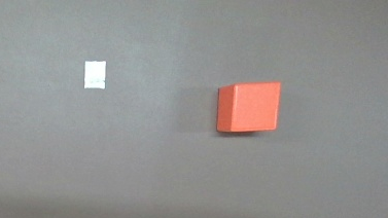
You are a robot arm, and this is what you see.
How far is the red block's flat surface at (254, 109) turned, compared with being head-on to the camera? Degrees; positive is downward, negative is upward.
0

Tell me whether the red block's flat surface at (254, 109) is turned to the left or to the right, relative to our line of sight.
right

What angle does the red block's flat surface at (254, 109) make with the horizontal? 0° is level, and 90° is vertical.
1°

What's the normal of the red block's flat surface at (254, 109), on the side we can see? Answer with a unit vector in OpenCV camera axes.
[0.28, -0.01, -0.96]

